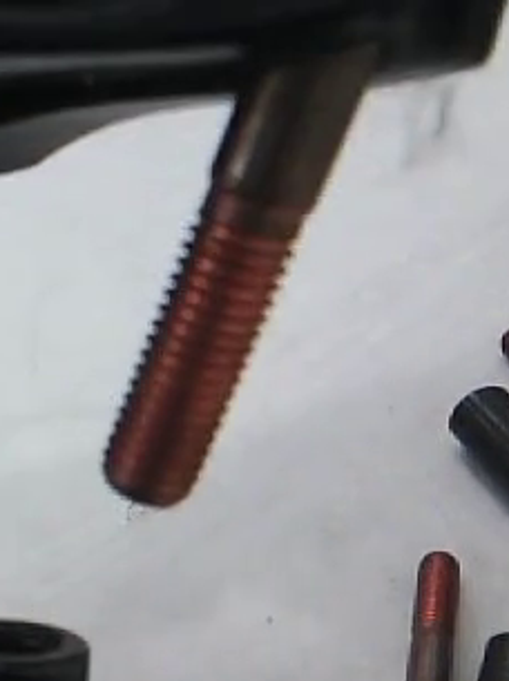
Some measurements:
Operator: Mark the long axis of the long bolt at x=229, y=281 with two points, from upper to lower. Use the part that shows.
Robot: x=324, y=30 and x=145, y=505
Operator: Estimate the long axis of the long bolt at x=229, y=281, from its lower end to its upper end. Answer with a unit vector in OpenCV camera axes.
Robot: (0.34, -0.89, -0.31)
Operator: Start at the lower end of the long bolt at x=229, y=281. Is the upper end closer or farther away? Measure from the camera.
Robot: closer
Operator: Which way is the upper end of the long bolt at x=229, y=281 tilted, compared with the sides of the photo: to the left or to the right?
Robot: right
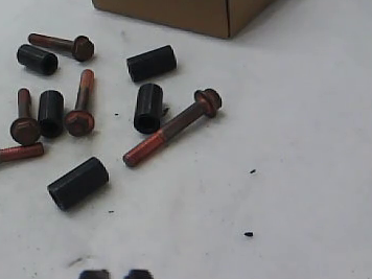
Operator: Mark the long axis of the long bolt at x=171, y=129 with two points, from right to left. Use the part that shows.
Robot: x=217, y=93 and x=126, y=164
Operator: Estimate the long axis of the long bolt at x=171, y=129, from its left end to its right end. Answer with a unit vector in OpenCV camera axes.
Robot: (0.72, -0.57, 0.39)
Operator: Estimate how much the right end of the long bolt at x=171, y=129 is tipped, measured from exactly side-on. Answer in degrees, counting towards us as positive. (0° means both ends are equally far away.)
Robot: -23
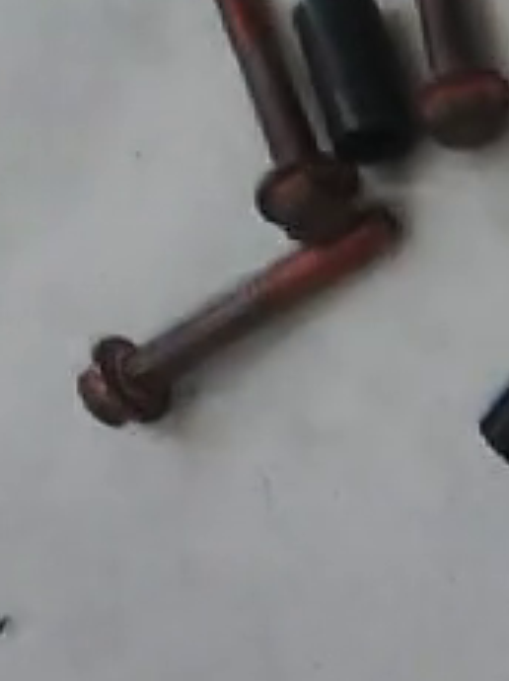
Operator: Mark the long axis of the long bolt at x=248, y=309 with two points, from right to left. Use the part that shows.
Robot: x=397, y=220 and x=86, y=406
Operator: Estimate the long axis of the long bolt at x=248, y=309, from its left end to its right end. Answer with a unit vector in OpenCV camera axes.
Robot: (0.77, -0.48, -0.43)
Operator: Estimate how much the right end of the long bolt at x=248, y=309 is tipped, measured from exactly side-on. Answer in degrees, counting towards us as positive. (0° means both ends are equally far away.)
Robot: 25
